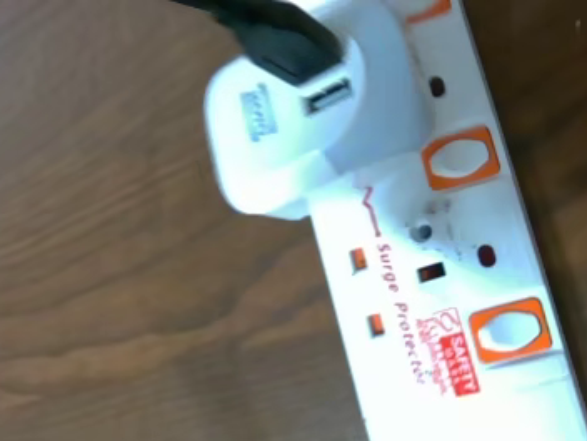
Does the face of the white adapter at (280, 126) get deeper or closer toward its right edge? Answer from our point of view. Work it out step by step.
Normal (right, down, forward): [-0.51, -0.04, -0.86]
Result: Closer.
